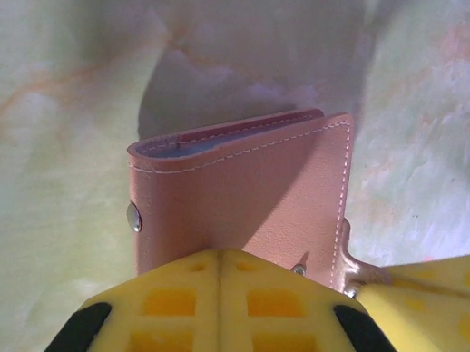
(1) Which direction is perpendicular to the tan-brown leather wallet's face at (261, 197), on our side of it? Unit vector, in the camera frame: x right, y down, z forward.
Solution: x=0.64, y=0.29, z=-0.71
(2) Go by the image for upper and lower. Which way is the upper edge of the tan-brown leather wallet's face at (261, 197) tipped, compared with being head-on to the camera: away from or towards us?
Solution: towards
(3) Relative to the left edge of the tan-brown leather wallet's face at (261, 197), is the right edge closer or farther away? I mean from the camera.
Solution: farther away
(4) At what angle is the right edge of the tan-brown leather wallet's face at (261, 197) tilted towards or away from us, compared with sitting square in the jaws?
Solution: away by 38°
